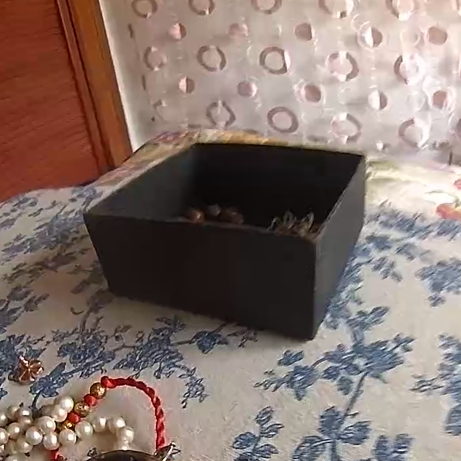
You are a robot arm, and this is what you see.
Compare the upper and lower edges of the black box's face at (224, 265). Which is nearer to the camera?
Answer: upper
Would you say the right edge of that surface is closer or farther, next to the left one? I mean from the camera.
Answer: closer
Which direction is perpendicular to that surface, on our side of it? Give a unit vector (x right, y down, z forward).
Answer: x=-0.42, y=0.47, z=-0.78
